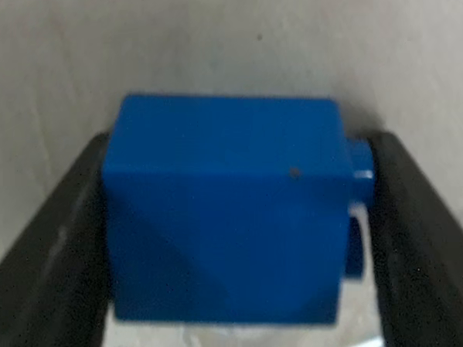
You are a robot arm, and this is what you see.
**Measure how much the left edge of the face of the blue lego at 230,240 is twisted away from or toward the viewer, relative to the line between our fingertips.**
1 degree away from the viewer.

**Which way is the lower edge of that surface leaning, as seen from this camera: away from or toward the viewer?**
Away from the viewer.

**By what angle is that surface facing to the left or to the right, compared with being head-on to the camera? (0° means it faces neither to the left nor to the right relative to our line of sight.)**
3 degrees to the left.

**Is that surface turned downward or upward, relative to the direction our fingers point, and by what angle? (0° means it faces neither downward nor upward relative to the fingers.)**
14 degrees upward.

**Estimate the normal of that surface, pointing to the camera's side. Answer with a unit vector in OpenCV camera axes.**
[-0.04, 0.66, -0.75]

